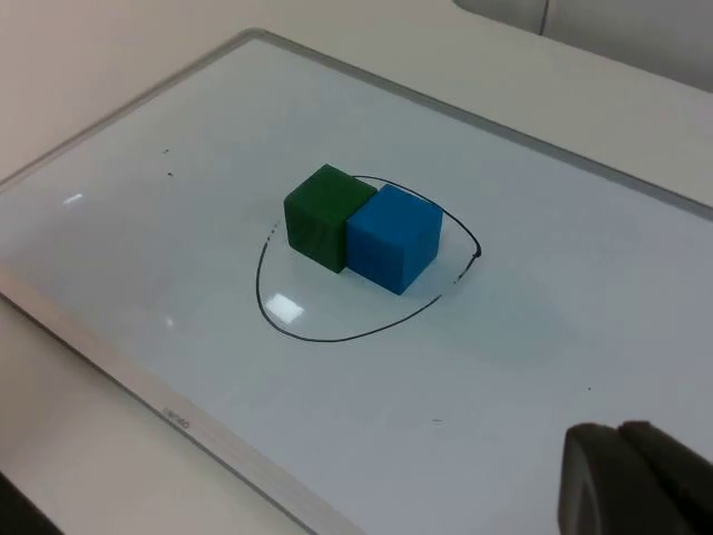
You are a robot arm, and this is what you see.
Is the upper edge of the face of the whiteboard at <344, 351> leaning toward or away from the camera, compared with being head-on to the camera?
Away from the camera
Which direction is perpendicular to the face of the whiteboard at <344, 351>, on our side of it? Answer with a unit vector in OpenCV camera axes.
[0.00, -0.69, -0.73]
